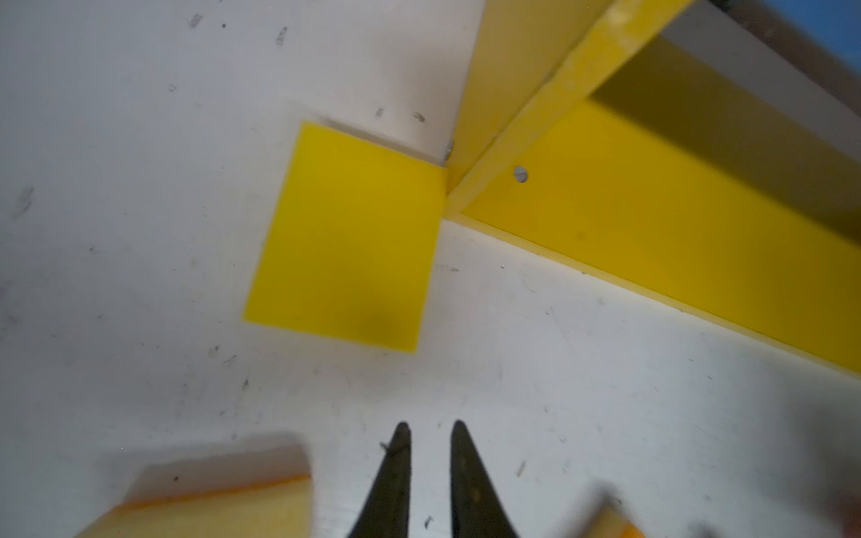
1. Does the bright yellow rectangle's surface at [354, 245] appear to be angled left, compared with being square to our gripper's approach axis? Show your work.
Normal (right, down, forward): x=0.33, y=-0.14, z=-0.93
Fingers: x=-0.02, y=-0.47, z=0.88
Result: no
